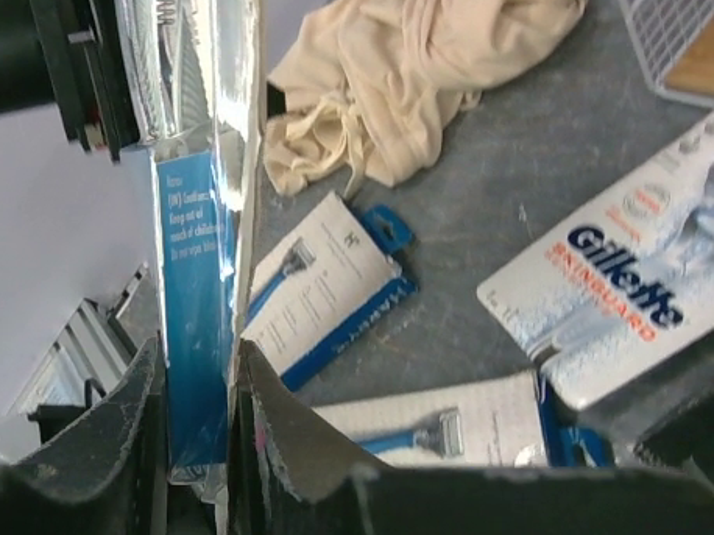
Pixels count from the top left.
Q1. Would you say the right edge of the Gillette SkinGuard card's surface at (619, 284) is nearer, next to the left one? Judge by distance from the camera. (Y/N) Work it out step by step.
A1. Normal (right, down, forward): (-0.49, -0.40, -0.78)
Result: Y

